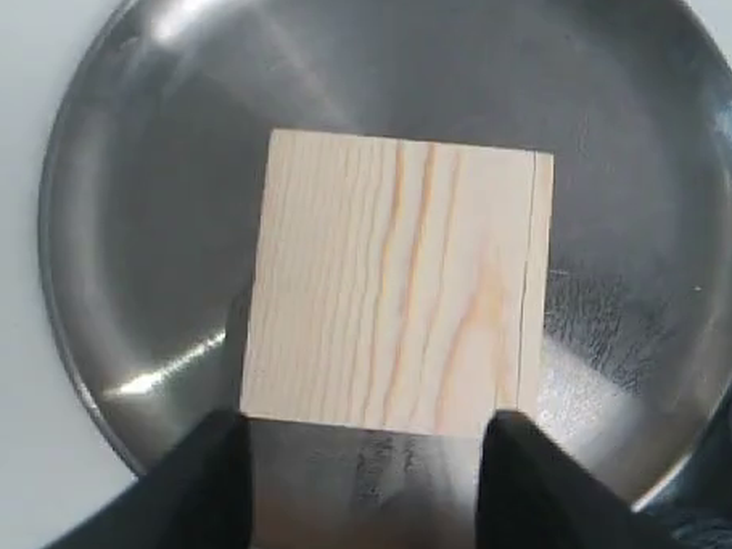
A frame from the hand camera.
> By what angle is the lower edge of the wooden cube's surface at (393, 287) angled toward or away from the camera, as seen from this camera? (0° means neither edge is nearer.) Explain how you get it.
Normal (right, down, forward): [0.00, -0.16, -0.99]
Result: 8 degrees toward
